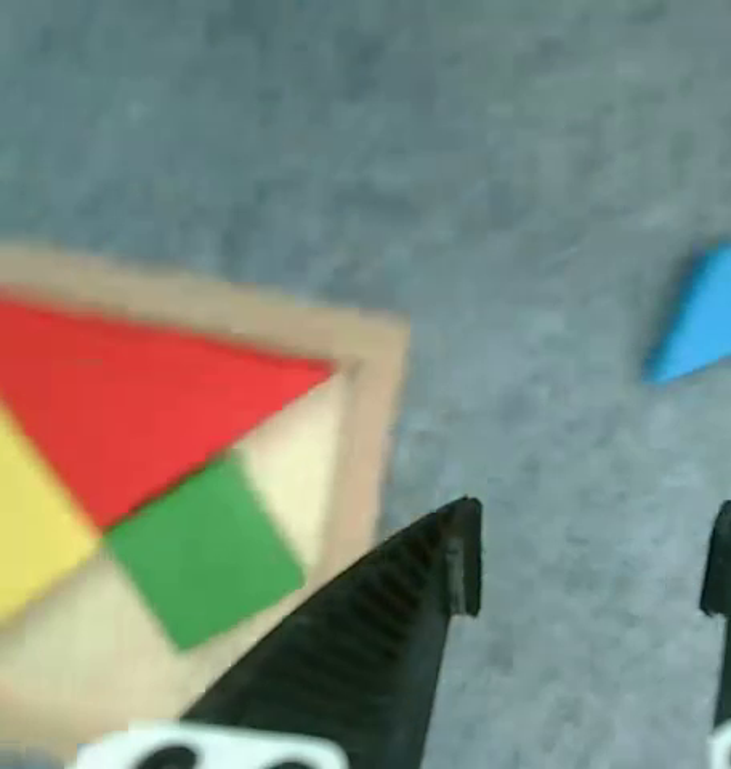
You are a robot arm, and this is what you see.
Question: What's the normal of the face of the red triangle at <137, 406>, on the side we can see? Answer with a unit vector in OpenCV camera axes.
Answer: [-0.23, 0.17, -0.96]

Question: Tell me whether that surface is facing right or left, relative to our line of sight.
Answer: Left.

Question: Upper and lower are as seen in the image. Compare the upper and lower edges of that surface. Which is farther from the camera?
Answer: Lower.

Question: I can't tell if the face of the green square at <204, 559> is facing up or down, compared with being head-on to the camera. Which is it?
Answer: Down.

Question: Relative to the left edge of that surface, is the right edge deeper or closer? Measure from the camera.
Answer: Closer.

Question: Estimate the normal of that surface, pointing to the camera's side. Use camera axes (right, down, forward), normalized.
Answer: [-0.23, 0.16, -0.96]

